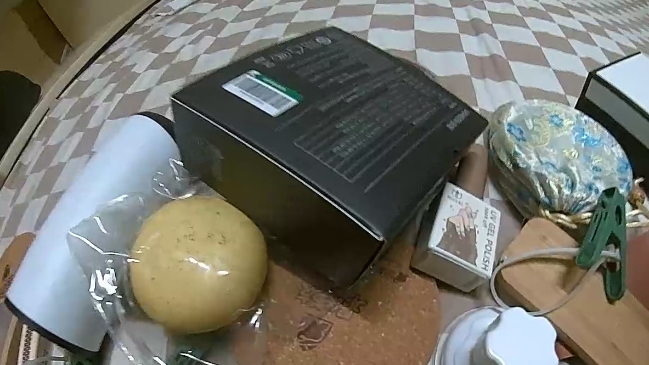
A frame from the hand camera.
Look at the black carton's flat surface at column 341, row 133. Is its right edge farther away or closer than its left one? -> farther away
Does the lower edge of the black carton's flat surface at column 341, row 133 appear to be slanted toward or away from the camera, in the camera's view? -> toward
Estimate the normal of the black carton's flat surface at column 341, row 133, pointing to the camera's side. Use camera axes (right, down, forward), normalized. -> [0.17, -0.61, -0.77]
